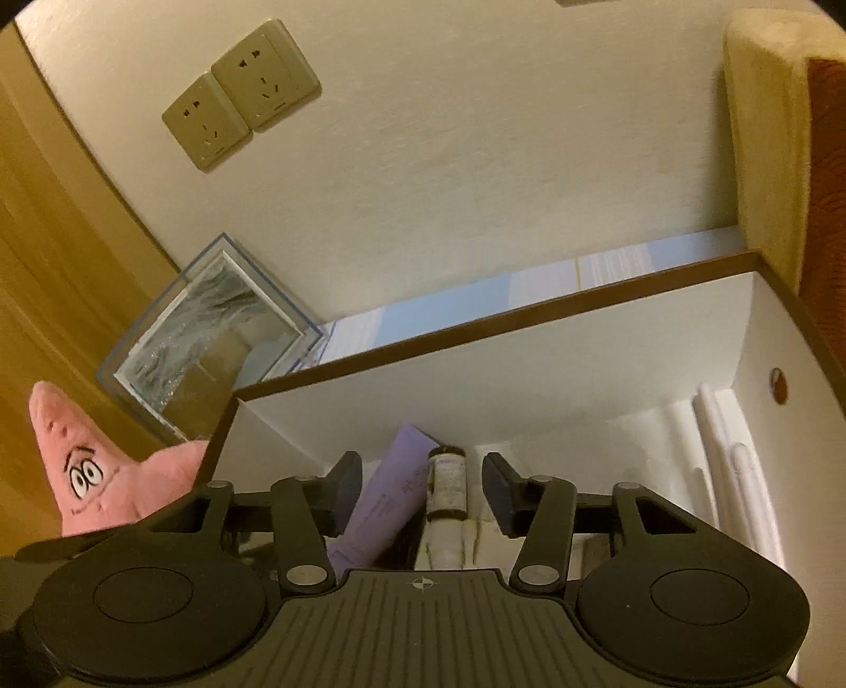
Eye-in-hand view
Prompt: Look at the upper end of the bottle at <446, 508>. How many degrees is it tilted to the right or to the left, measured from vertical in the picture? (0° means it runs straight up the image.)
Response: to the right by 1°

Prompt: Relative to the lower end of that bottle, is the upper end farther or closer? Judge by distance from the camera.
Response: farther

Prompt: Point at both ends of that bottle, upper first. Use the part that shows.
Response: <447, 446> and <444, 569>

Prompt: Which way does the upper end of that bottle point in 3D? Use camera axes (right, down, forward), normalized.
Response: x=0.05, y=-0.65, z=0.76

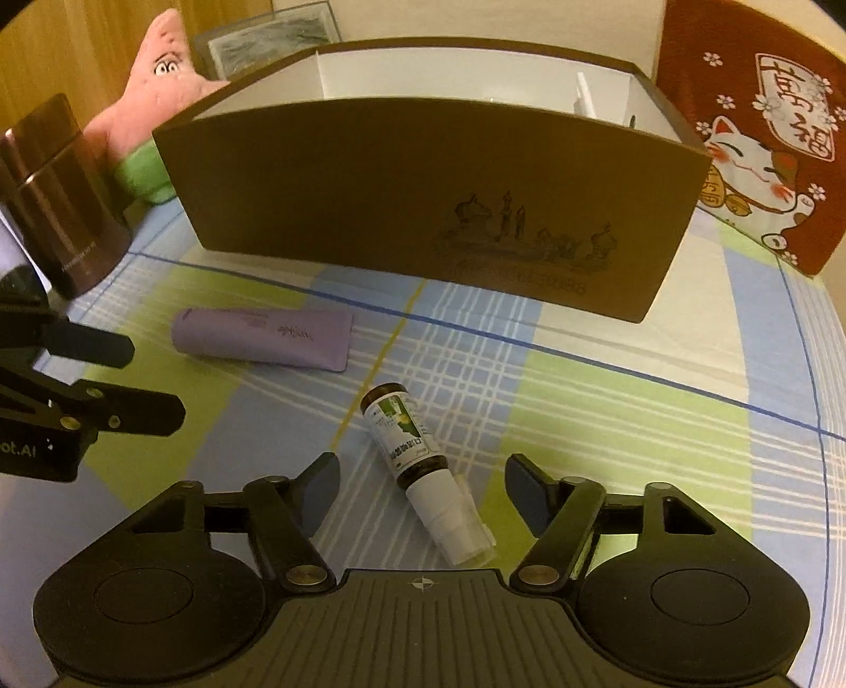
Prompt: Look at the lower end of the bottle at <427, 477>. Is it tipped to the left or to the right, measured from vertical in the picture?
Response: to the right

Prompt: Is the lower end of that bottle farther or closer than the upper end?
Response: closer

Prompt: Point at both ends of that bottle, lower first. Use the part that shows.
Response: <481, 565> and <375, 387>

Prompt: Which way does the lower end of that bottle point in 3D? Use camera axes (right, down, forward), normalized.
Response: x=0.49, y=0.73, z=-0.47

